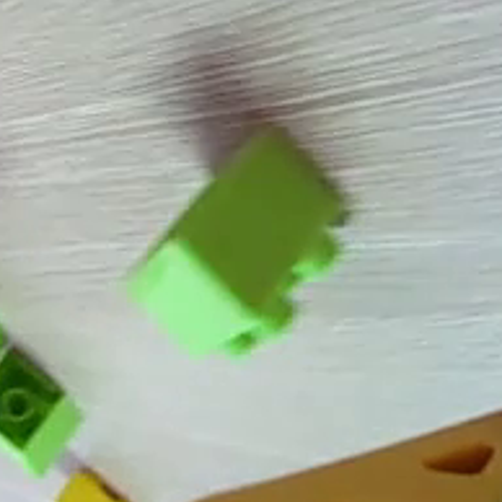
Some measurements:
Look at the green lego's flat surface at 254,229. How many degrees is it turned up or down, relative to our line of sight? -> 21 deg up
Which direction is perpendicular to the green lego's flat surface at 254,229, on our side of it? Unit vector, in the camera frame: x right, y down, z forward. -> [0.35, -0.31, -0.88]
